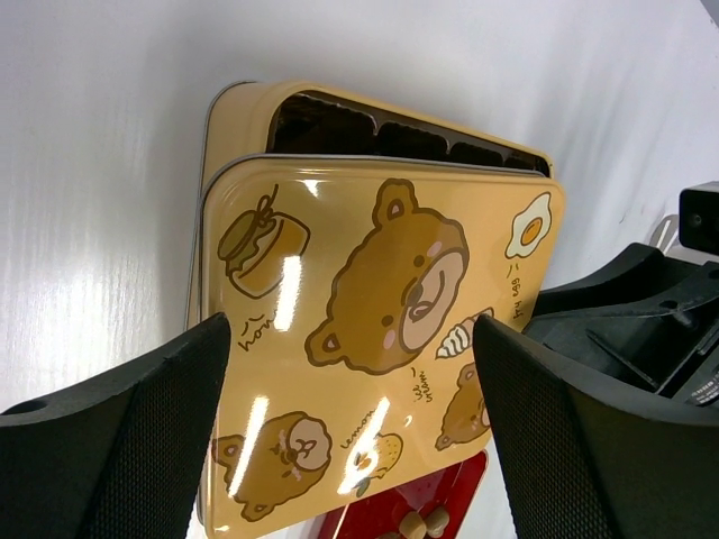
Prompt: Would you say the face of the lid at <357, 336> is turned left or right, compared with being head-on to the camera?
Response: right

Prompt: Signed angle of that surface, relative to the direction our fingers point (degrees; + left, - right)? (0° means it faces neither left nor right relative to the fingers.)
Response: -31

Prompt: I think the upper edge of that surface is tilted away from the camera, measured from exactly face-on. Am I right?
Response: no

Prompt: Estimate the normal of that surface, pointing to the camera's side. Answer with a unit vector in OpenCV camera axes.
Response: x=0.49, y=0.38, z=-0.78

